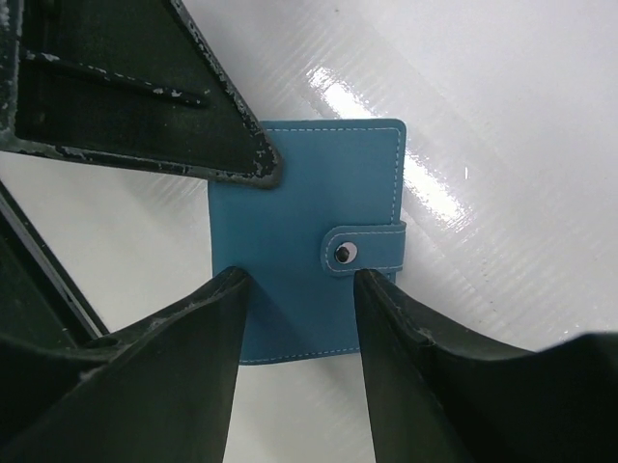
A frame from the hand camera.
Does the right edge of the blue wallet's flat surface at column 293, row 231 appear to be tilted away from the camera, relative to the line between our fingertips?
Yep
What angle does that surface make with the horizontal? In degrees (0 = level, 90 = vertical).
24°
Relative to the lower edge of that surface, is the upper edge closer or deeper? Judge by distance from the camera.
Closer
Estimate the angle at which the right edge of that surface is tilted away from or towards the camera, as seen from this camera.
Away from the camera by 7°
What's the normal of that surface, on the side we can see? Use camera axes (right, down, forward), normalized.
(0.16, 0.20, -0.97)
